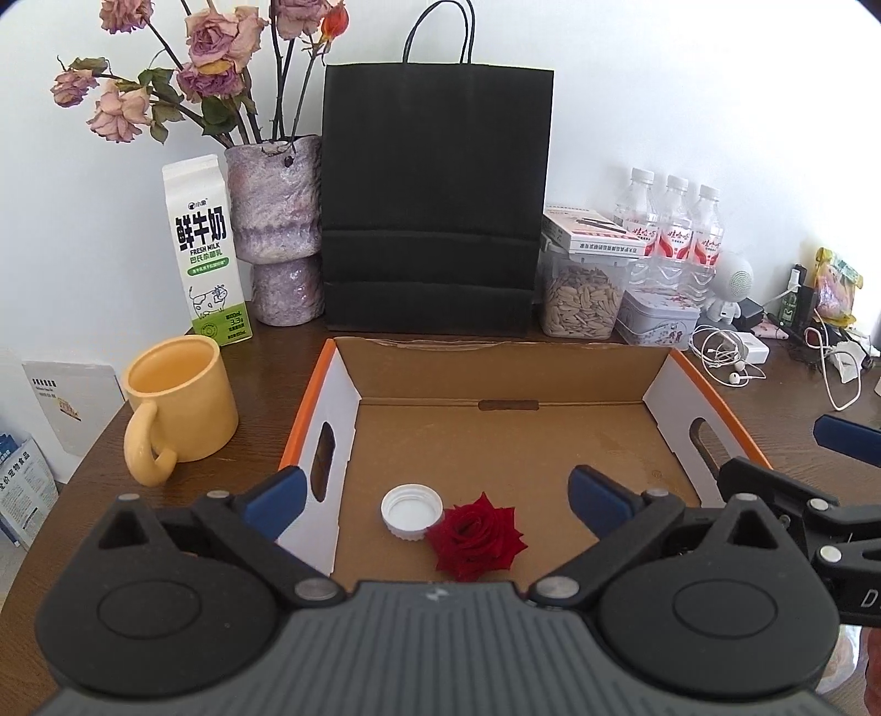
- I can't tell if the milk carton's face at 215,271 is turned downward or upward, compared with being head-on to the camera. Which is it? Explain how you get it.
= Normal (right, down, forward): [0.60, 0.42, -0.68]
Result: Downward
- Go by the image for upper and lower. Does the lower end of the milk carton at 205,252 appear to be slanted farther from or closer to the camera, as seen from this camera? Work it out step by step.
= Ends: lower 225,345; upper 193,157
Axis, upper to lower (right, down, forward): [0.00, 0.87, 0.49]
Result: Farther from the camera
